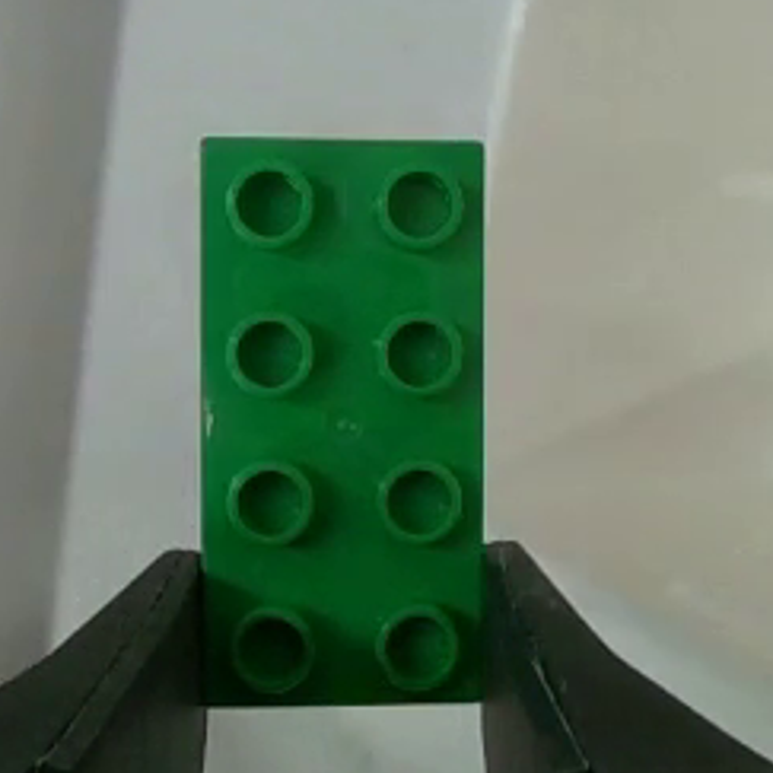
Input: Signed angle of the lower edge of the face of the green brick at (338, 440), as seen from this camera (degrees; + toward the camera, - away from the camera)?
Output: -3
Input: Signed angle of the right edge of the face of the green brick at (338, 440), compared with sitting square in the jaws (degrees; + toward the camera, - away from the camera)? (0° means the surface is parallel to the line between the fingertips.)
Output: -3
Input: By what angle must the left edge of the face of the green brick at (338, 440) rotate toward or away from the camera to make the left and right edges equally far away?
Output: 0°
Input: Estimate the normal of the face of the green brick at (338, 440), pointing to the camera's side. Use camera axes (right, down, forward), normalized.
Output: (0.04, 0.00, -1.00)
